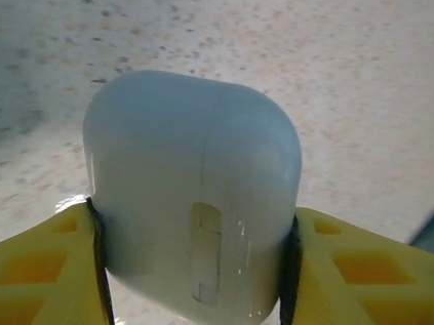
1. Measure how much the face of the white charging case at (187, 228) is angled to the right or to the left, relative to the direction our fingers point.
17° to the left
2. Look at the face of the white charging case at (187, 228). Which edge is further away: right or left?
the left edge
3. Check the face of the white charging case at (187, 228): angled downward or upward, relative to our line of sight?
downward
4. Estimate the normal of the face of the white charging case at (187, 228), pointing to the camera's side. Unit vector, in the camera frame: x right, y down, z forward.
[-0.24, 0.51, -0.83]
